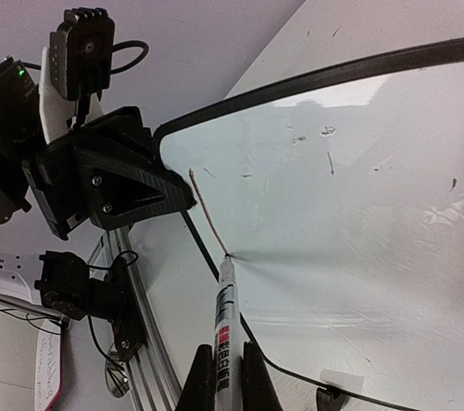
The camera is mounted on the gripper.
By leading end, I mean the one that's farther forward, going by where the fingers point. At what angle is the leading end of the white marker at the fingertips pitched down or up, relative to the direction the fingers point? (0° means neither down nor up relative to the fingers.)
10° down.
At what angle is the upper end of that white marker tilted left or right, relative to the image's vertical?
0°.
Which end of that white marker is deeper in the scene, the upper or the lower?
Upper.
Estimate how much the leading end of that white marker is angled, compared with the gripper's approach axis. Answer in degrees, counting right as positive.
0
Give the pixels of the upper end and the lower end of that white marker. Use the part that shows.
[227, 255] and [229, 410]
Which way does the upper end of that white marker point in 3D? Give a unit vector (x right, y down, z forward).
x=-0.02, y=-0.27, z=0.96
